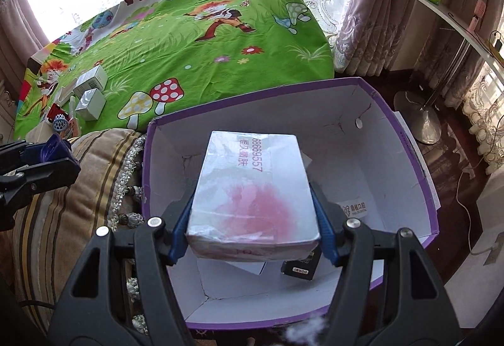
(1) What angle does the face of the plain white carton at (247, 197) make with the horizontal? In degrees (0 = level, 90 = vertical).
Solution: 18°
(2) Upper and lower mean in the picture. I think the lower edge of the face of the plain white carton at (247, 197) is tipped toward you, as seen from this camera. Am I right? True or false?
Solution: true
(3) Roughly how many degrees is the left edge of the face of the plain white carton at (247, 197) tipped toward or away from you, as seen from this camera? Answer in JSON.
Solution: {"direction": "toward", "degrees": 2}
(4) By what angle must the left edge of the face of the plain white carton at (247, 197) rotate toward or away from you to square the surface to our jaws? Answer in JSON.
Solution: {"turn": "away", "degrees": 4}
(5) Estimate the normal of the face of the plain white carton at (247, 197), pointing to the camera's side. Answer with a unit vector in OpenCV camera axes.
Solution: x=0.05, y=-0.62, z=-0.78
